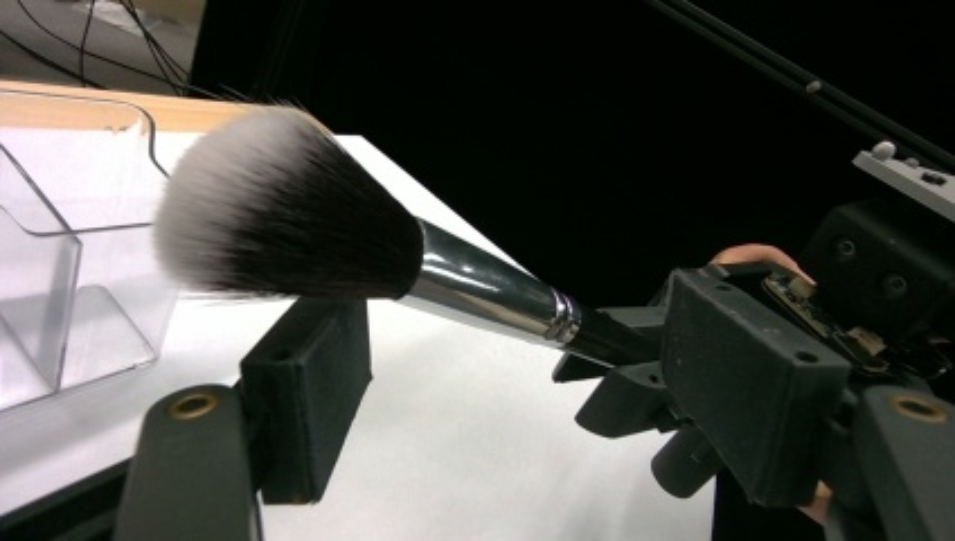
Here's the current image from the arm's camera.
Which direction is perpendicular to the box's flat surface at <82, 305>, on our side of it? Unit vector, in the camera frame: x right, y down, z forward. x=0.71, y=0.66, z=-0.24
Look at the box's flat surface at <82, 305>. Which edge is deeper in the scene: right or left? The right edge.
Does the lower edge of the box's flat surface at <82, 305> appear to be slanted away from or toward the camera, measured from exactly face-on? Away from the camera.
